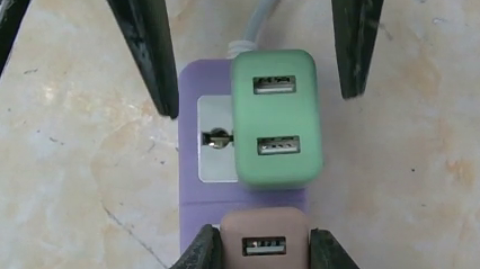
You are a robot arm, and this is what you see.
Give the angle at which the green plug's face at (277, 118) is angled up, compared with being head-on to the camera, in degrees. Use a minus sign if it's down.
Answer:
11
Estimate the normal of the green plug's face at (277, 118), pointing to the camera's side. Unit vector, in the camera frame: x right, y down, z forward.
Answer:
[-0.04, -0.15, -0.99]
